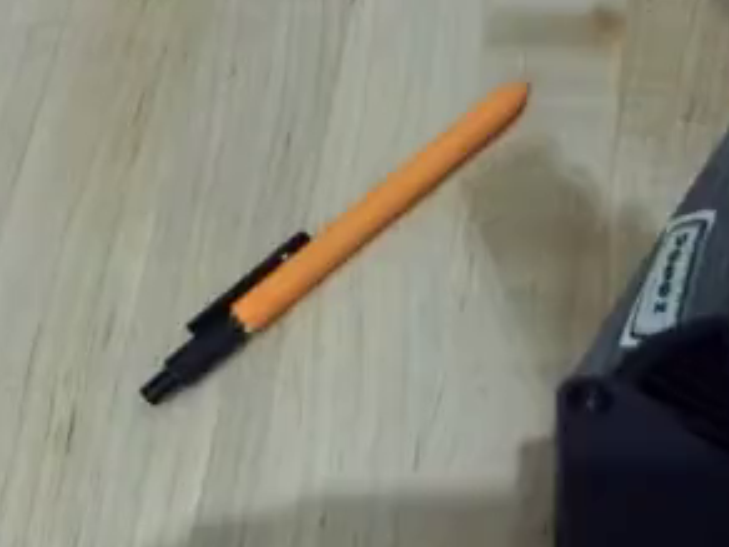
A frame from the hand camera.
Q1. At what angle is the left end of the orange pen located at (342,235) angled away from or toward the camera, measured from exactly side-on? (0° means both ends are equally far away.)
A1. 6 deg toward the camera

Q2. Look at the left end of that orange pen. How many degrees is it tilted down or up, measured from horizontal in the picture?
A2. 38 deg down

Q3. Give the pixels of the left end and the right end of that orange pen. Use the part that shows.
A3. (141,393) and (530,88)

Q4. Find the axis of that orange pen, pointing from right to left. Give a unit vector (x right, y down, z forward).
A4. x=-0.77, y=0.63, z=-0.09

